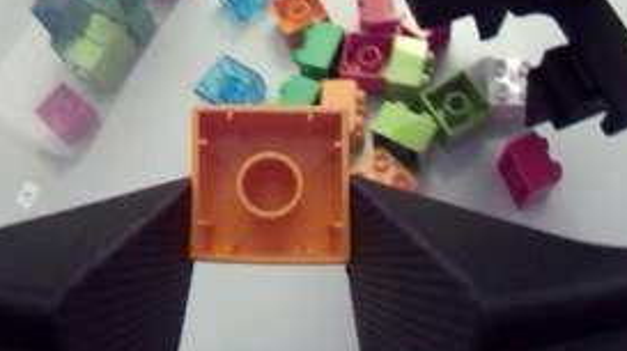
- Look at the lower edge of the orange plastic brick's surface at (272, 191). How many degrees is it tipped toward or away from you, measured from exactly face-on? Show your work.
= Normal (right, down, forward): x=0.08, y=0.00, z=-1.00
Result: away from me by 2 degrees
